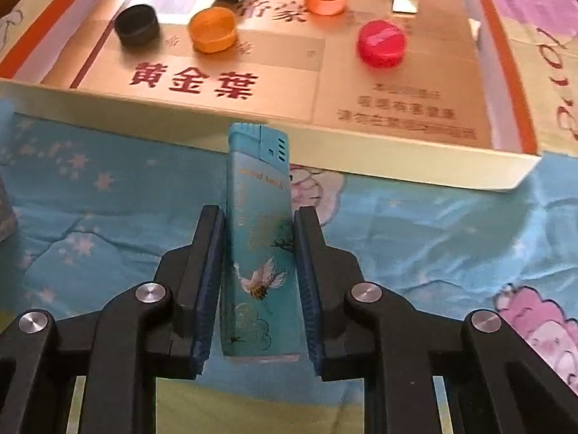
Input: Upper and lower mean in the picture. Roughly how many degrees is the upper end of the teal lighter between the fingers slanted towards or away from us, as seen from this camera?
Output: away from us by 17°
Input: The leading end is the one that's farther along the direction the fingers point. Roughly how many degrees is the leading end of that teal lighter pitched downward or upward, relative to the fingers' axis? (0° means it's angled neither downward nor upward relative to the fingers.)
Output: upward by 41°
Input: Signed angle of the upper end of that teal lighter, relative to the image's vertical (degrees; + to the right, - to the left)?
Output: 0
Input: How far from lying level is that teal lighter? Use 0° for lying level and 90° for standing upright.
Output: 6°
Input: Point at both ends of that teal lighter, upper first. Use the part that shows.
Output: (258, 122) and (260, 361)
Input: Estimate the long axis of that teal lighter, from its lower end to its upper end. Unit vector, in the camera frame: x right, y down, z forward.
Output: x=-0.04, y=-0.94, z=0.33
